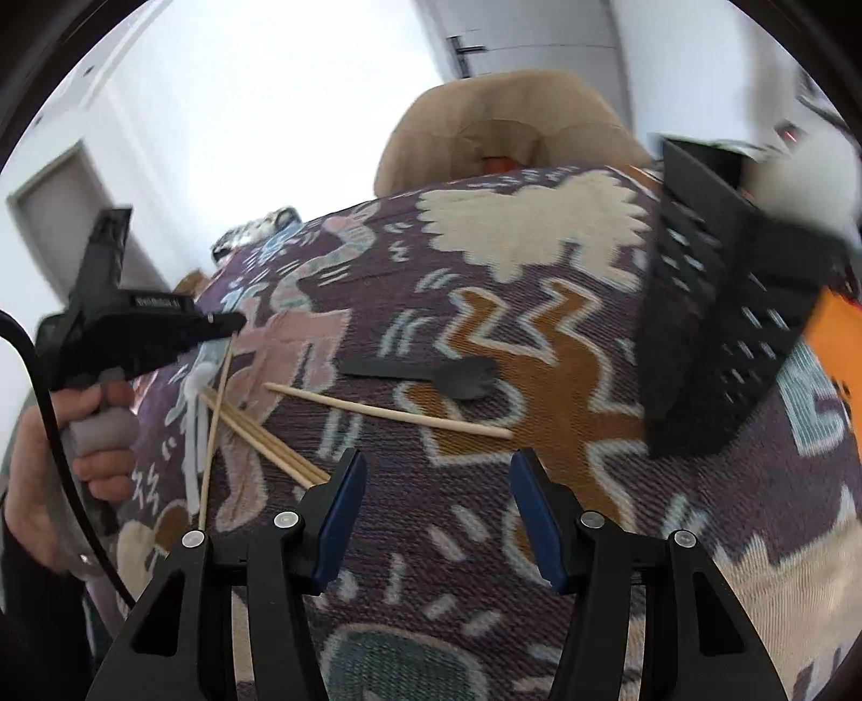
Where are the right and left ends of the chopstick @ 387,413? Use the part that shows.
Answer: 512,436 and 263,385
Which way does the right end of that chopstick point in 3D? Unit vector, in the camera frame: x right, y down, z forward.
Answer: [0.90, 0.08, -0.43]
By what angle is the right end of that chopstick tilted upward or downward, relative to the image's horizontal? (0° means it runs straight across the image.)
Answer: downward by 11 deg
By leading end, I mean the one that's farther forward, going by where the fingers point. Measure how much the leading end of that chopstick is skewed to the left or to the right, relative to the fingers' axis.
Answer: to the left by 65 deg
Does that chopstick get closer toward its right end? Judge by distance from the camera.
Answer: yep
